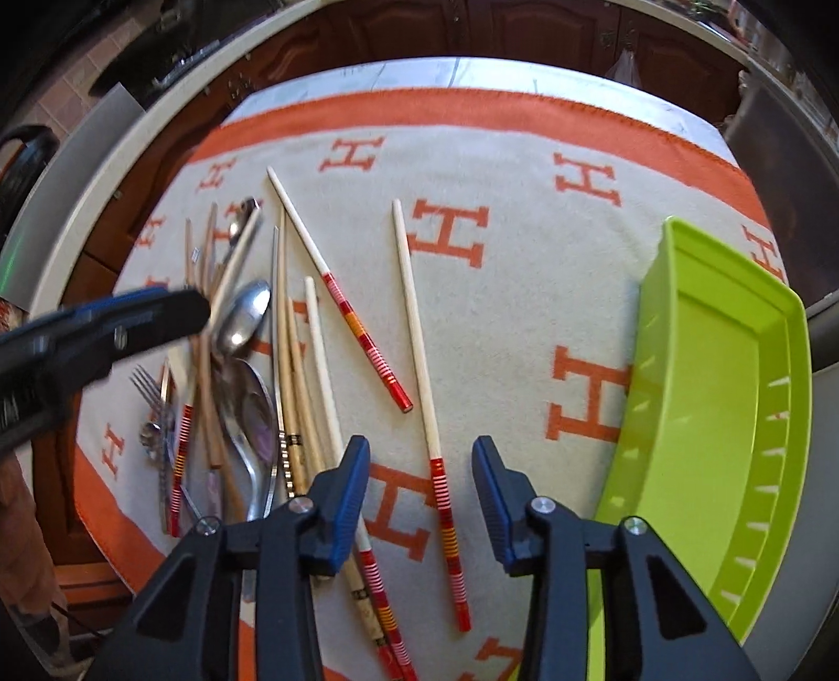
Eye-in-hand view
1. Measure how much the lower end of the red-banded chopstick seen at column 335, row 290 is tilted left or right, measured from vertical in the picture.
30 deg right
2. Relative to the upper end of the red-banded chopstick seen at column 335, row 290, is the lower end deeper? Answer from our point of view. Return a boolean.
false
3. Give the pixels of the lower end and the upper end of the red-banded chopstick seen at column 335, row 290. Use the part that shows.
column 408, row 411 and column 267, row 167
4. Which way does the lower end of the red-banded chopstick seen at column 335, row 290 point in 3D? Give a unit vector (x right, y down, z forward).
(0.53, 0.77, -0.36)
